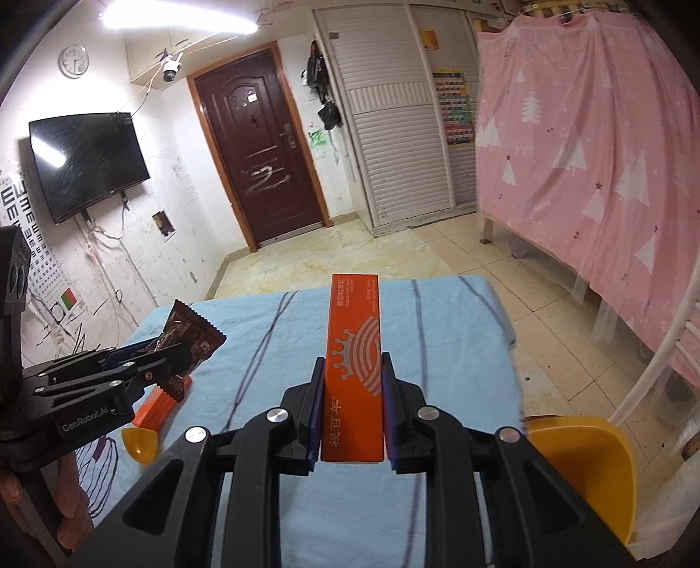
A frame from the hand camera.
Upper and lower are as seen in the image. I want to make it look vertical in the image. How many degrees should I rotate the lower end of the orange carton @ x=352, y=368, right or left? Turn it right by 1 deg
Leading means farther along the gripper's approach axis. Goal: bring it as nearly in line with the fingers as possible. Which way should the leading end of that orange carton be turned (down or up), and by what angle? Turn it down by 41 deg
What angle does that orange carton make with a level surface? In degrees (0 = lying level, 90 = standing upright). 19 deg
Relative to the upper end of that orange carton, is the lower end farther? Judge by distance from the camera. No
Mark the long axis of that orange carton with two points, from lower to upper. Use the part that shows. x=351, y=462 and x=353, y=274
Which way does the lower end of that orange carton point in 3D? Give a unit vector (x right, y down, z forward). [-0.02, 0.80, -0.60]
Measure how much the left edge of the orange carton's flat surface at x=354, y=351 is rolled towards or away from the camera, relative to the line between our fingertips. 0 deg
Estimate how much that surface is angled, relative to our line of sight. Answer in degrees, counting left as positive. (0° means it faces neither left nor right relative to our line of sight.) 0
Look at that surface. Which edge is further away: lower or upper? Upper
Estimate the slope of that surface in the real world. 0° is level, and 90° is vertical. 23 deg
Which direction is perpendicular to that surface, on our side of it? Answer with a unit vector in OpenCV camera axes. [-0.01, -0.61, -0.79]
